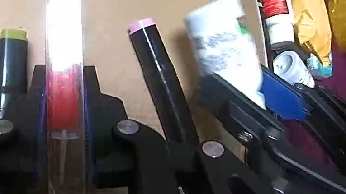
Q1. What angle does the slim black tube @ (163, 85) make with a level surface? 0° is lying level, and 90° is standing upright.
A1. 1°

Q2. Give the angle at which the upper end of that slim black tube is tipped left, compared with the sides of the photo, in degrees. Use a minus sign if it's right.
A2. 20

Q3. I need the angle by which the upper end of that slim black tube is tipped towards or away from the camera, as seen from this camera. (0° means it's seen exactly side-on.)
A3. 5° towards

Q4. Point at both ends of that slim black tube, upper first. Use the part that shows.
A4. (138, 20) and (185, 150)

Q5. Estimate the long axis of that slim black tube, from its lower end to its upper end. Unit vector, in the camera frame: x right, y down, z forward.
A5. (-0.35, -0.93, -0.14)

